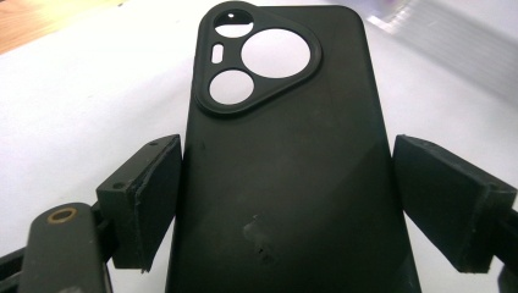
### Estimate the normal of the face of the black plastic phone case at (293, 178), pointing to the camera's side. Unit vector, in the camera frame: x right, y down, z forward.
(0.00, -0.39, -0.92)

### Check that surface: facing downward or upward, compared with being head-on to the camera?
up

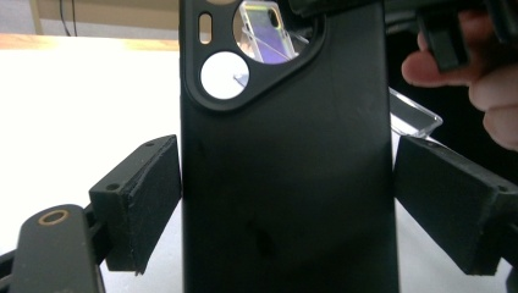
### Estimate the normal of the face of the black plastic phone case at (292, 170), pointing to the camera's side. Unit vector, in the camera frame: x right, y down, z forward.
(-0.02, -0.17, -0.99)

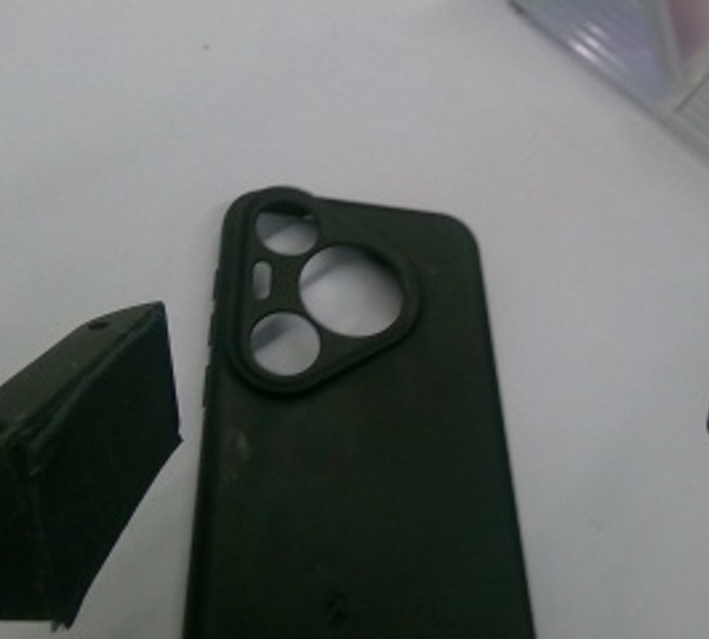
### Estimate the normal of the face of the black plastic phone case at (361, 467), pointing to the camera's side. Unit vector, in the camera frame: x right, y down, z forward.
(0.22, -0.45, -0.87)

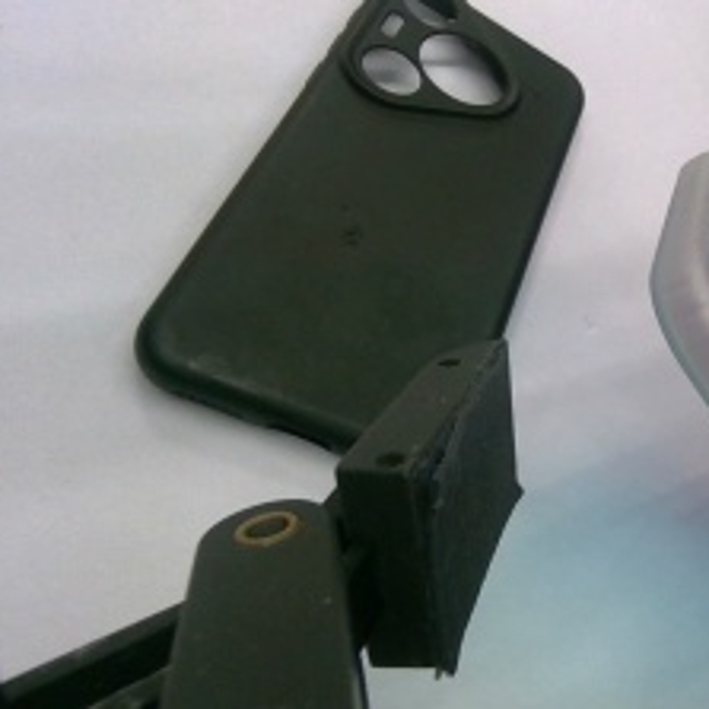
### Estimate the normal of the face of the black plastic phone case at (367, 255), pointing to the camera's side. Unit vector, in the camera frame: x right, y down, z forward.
(0.18, -0.39, -0.91)

